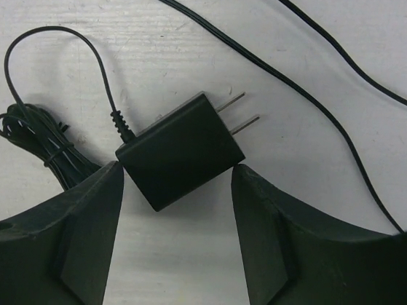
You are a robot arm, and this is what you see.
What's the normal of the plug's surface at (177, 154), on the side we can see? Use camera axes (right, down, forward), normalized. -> x=0.09, y=0.23, z=-0.97
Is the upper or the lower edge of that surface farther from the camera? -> The lower edge
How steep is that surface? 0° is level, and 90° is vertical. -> 4 degrees
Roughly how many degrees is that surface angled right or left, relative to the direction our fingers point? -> 2 degrees right
